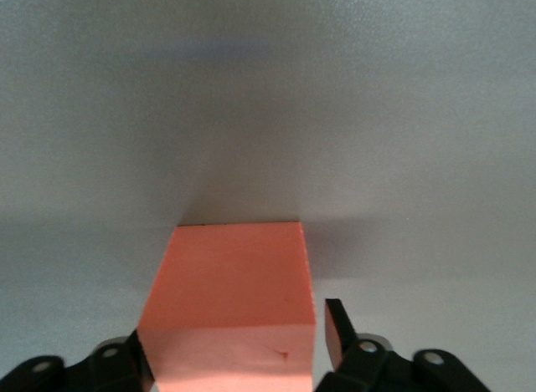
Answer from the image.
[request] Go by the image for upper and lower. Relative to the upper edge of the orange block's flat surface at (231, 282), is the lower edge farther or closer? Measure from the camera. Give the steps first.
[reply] Normal (right, down, forward): [-0.06, -0.86, -0.51]
Result: Closer
